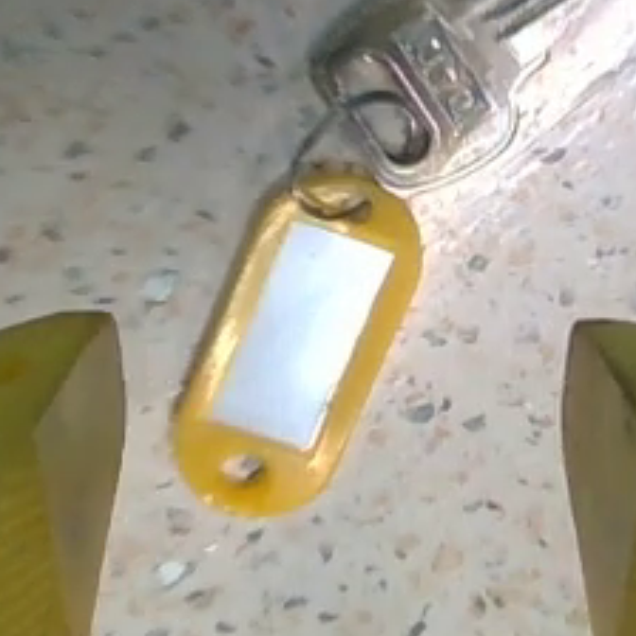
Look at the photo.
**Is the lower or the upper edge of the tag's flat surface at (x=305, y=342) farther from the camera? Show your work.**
Normal (right, down, forward): [0.05, 0.46, -0.88]
Result: The lower edge.

